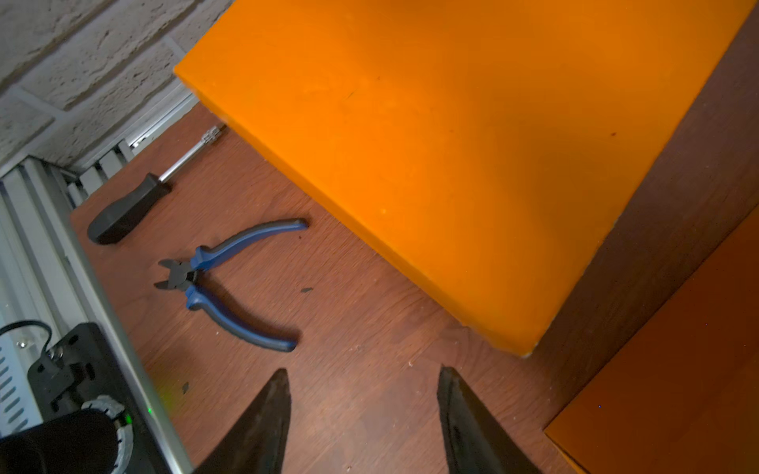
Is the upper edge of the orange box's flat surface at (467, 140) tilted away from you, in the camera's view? Yes.
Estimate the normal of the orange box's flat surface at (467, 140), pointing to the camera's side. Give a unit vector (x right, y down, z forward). (-0.07, -0.20, -0.98)
